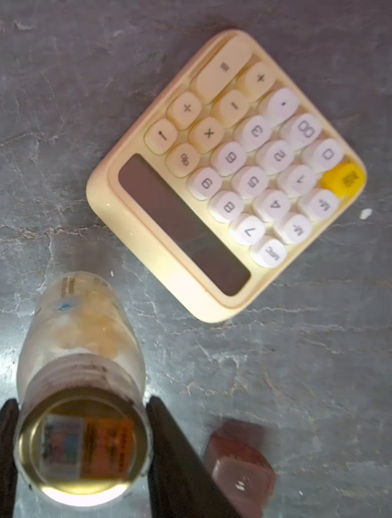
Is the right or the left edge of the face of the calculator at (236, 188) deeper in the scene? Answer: Right.
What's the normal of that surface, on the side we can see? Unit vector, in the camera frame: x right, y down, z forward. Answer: x=0.31, y=0.20, z=-0.93
